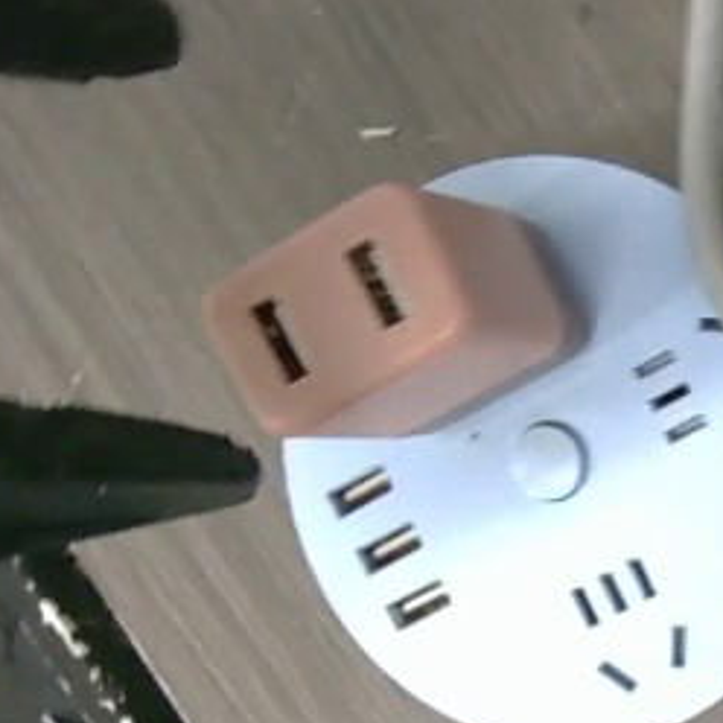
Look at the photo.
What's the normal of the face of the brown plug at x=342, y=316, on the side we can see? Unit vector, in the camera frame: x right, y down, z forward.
[-0.53, -0.02, -0.85]
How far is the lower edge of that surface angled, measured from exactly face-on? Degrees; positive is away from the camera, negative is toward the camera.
-4
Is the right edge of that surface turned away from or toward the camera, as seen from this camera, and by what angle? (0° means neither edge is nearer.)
33° toward the camera
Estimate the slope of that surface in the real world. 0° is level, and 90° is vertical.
1°
